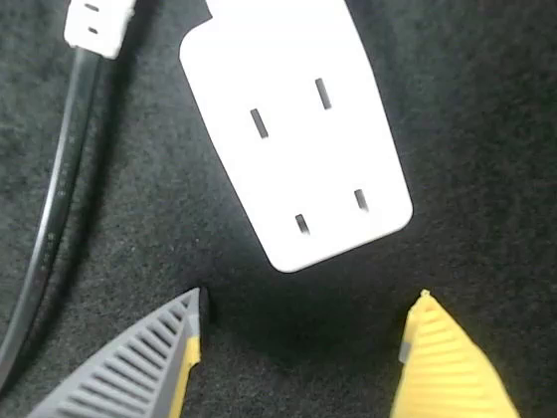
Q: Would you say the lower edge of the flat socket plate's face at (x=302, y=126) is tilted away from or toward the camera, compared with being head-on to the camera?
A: Away
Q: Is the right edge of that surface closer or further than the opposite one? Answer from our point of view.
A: Further
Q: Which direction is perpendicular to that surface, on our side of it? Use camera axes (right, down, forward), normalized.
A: (0.13, 0.33, -0.94)
